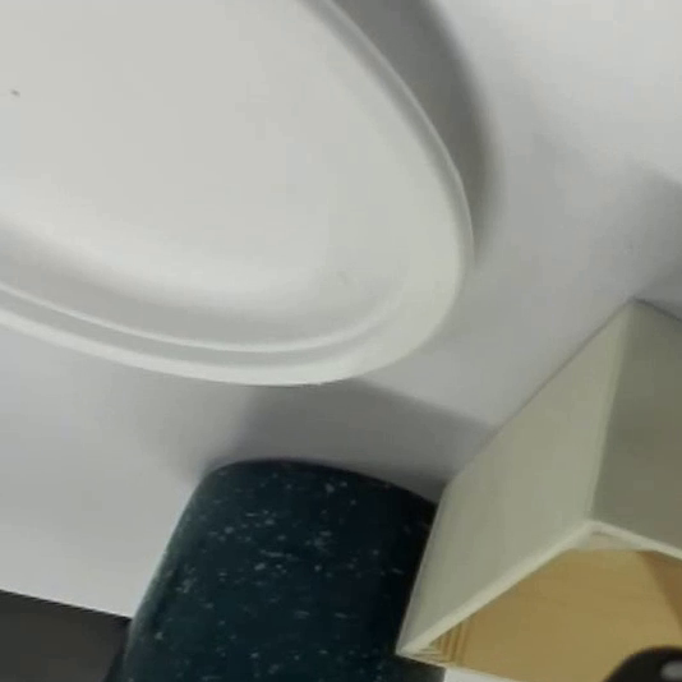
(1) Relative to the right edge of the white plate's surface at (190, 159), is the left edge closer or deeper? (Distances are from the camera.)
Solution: deeper
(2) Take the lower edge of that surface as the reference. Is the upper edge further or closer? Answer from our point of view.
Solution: closer
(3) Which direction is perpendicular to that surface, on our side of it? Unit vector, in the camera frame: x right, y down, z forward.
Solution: [-0.33, 0.78, -0.54]
